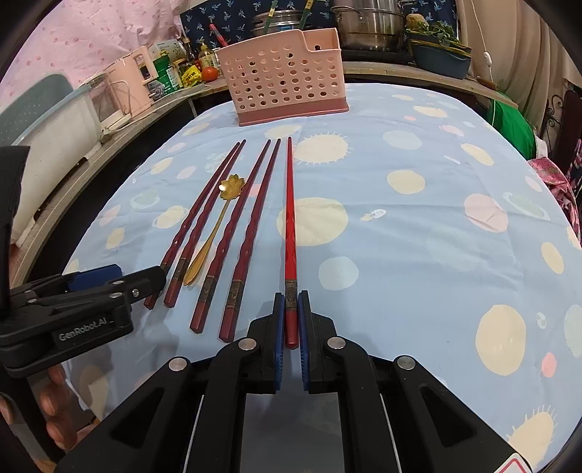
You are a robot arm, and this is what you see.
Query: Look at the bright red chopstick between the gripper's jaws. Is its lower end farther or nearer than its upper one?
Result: nearer
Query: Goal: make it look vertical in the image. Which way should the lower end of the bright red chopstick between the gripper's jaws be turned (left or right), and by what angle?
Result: turn it 1 degree left
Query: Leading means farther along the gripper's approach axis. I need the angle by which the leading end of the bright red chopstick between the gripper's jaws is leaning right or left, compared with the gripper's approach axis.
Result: 1 degree left
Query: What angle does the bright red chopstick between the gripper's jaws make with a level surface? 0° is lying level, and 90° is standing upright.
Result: 2 degrees
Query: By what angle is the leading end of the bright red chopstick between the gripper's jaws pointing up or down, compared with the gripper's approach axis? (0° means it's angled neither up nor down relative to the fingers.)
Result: 35 degrees up
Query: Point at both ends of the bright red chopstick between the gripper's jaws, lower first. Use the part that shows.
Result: (291, 349) and (289, 137)
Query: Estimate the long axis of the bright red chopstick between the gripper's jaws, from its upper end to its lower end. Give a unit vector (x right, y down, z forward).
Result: [0.01, 0.74, -0.67]
